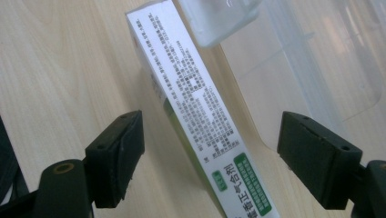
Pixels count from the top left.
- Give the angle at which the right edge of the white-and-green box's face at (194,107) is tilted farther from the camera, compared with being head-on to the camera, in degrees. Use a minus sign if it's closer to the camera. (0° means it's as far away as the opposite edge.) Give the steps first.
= Normal (right, down, forward): (0.17, -0.08, -0.98)
Result: 10
